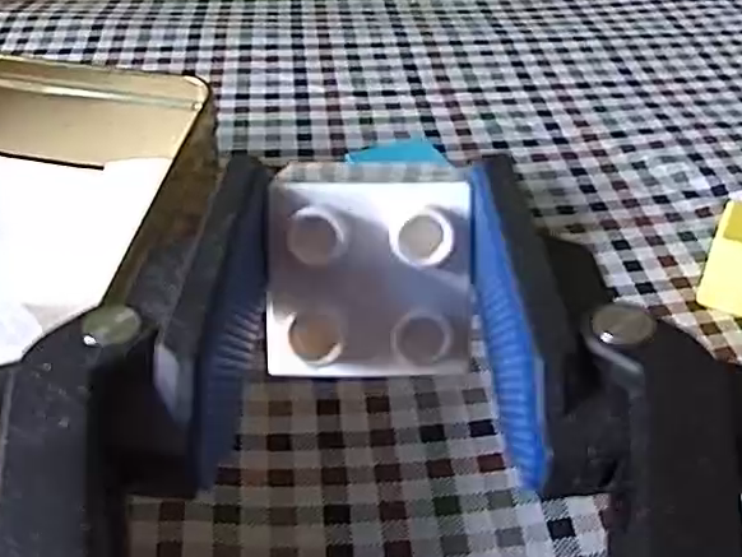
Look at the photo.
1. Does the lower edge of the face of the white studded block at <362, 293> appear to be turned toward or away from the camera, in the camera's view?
Away from the camera
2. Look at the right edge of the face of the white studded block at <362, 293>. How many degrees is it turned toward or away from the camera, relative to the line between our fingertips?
0°
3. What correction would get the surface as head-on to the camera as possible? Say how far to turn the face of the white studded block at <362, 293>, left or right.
Turn it 1° left
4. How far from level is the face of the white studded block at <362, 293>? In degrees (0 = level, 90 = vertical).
70°
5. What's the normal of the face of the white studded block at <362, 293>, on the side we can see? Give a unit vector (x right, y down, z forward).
x=0.02, y=0.39, z=-0.92
